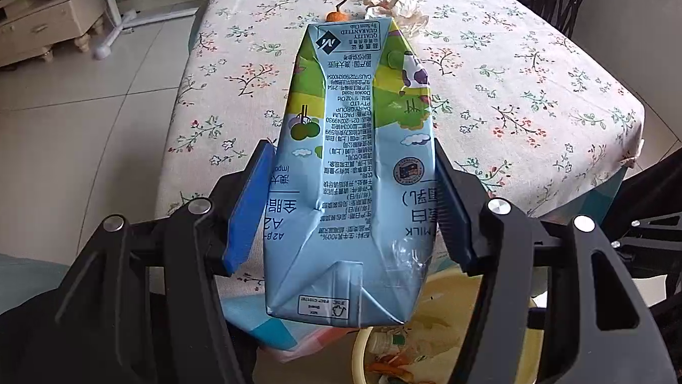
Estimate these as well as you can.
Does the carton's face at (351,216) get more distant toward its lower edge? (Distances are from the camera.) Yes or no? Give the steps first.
Normal (right, down, forward): x=-0.15, y=-0.31, z=-0.94
Result: No
